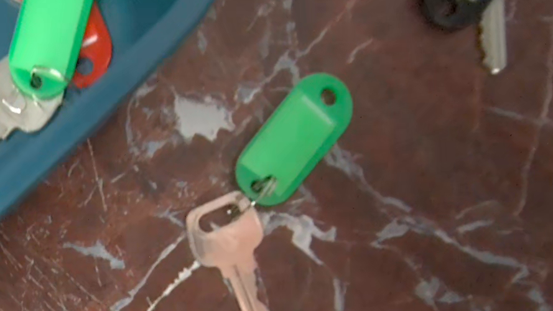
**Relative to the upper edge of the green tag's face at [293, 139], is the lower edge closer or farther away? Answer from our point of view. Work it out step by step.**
Normal (right, down, forward): x=0.47, y=-0.29, z=-0.83
Result: Closer

